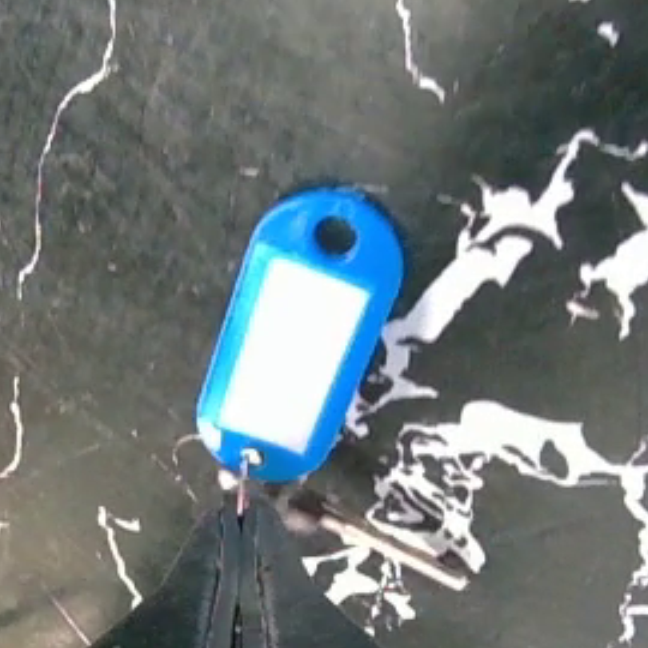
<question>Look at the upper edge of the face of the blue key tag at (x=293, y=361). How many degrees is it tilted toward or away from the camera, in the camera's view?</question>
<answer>toward by 30 deg</answer>
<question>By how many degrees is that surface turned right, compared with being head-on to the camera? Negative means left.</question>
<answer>-6</answer>
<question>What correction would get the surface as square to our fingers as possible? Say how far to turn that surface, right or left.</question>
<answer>turn it right by 7 deg</answer>
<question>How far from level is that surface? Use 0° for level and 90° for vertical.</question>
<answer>21 deg</answer>
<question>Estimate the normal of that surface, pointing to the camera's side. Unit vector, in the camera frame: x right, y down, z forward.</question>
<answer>x=-0.06, y=0.46, z=-0.89</answer>
